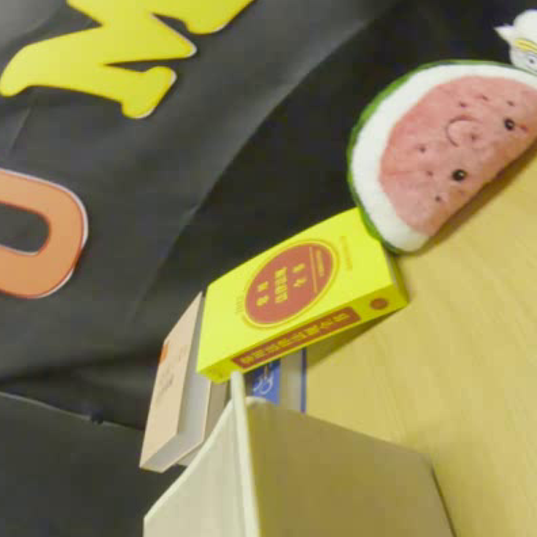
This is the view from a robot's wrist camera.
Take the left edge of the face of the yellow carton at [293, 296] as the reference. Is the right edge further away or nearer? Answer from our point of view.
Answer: nearer
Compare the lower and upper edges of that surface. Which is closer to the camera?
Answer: lower
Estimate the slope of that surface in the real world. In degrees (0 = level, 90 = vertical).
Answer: 19°
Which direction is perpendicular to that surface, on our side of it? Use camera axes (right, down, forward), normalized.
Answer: [-0.63, -0.56, -0.54]
